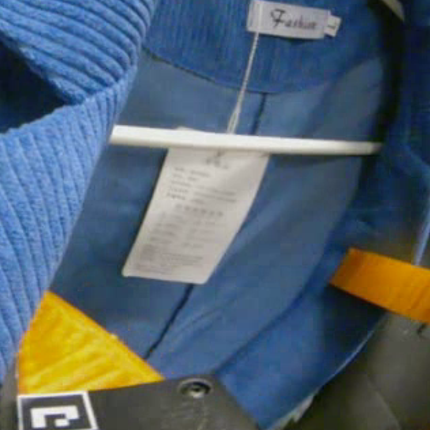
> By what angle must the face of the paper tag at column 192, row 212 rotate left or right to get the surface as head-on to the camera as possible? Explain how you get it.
Normal (right, down, forward): (0.32, 0.47, -0.82)
Result: turn it 18 degrees left
